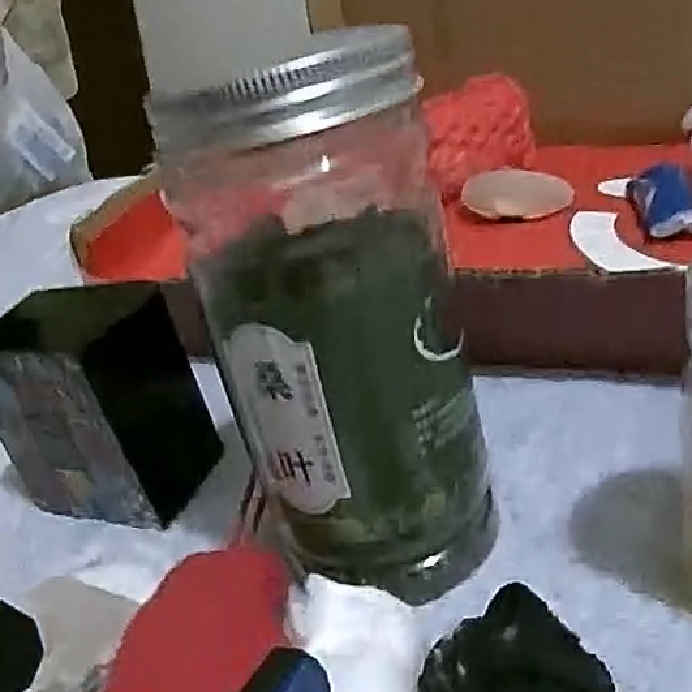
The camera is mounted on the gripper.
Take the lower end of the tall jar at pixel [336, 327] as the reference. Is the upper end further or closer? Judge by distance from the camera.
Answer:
closer
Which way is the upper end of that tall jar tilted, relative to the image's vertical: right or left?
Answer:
left
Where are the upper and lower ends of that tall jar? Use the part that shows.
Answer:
[276, 46] and [418, 604]
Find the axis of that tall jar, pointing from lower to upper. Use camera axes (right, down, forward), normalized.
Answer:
[-0.24, -0.88, -0.40]
